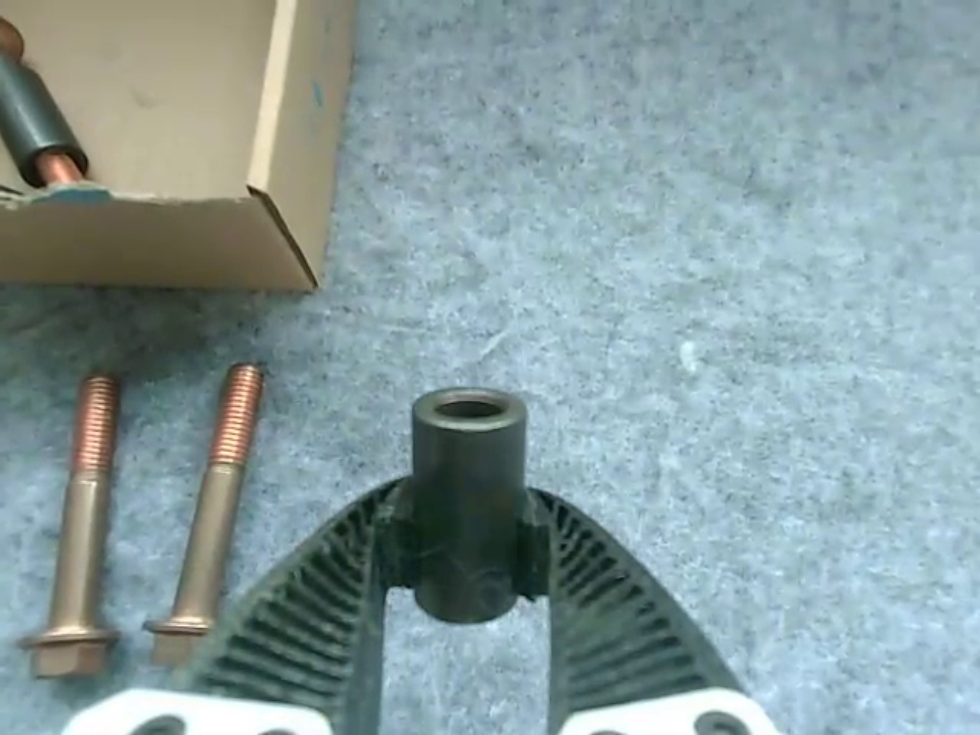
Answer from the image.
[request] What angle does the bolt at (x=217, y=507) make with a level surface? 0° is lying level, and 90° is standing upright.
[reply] 4°
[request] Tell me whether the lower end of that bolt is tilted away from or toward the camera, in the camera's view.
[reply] Toward the camera
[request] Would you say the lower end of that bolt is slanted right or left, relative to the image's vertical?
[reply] Left
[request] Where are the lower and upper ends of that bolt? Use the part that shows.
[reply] (x=182, y=666) and (x=249, y=364)
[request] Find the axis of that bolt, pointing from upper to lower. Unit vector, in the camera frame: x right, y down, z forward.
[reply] (-0.07, 0.92, -0.39)
